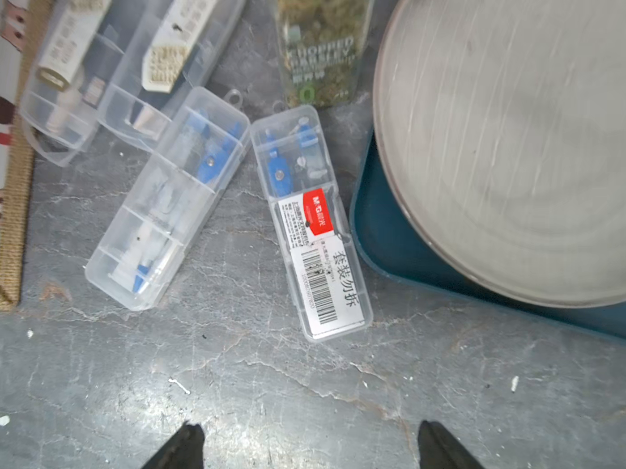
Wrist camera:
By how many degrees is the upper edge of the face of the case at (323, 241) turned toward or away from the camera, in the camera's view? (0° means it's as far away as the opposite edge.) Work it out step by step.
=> Normal (right, down, forward): [-0.04, -0.15, -0.99]
Result: 8° away from the camera
